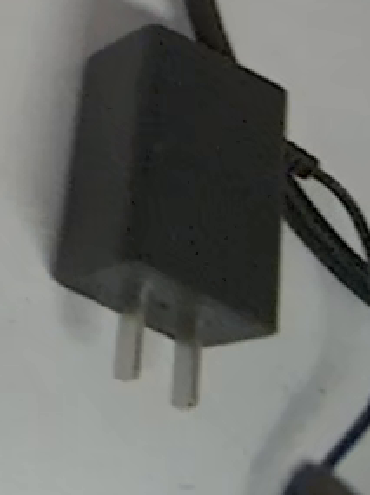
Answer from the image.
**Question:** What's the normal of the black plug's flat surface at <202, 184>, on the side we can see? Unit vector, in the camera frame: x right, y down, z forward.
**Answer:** x=0.62, y=-0.21, z=-0.76

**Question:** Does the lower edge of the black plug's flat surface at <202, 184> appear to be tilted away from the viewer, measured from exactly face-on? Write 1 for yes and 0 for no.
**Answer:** 0

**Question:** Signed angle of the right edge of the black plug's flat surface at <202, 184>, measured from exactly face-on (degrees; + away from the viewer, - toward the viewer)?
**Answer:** 41

